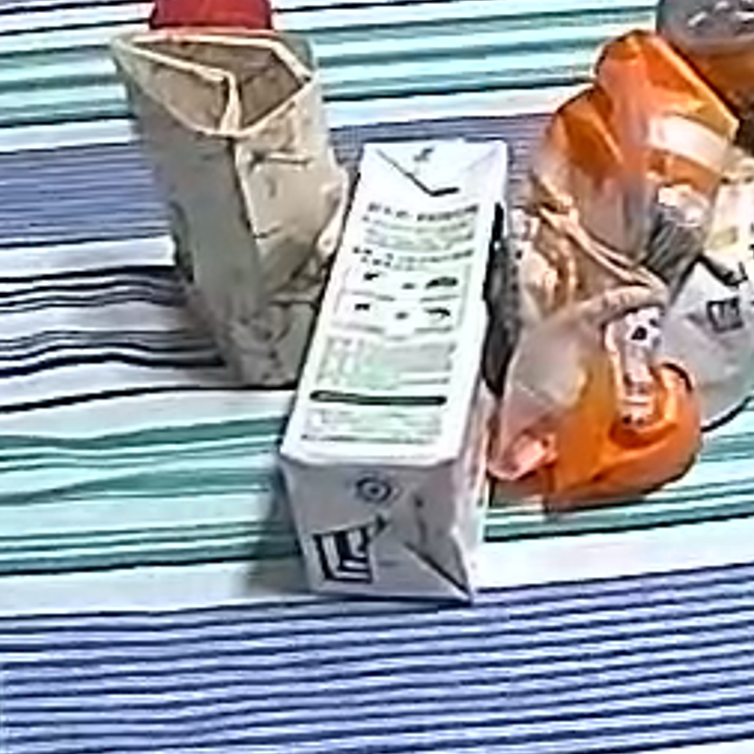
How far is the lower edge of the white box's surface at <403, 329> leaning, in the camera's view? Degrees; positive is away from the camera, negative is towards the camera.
-47

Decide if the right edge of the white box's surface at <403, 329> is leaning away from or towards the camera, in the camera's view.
Towards.

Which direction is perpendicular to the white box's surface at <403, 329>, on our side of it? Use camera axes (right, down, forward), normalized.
x=-0.11, y=-0.71, z=-0.69

